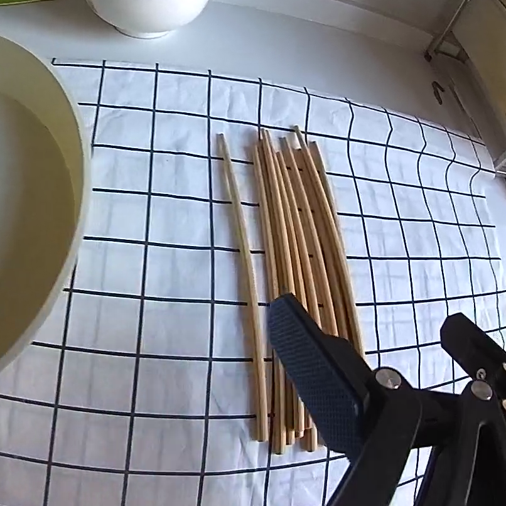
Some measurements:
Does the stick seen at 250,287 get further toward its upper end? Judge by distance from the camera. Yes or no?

yes

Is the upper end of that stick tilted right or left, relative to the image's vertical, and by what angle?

left by 8 deg

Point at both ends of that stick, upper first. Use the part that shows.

222,134 and 265,441

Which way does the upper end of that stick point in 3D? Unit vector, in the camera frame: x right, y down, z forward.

[-0.17, -0.94, 0.30]

